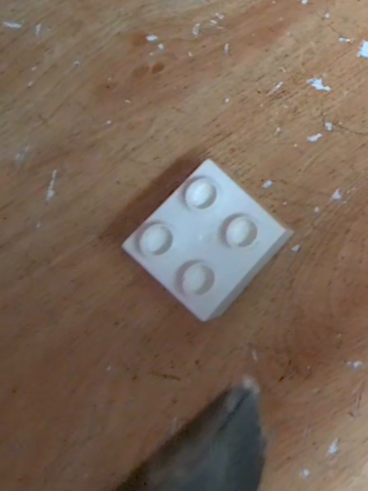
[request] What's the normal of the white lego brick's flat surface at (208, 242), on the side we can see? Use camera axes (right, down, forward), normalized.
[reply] x=-0.27, y=-0.03, z=-0.96
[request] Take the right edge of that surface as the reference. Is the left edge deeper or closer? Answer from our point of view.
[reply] Deeper.
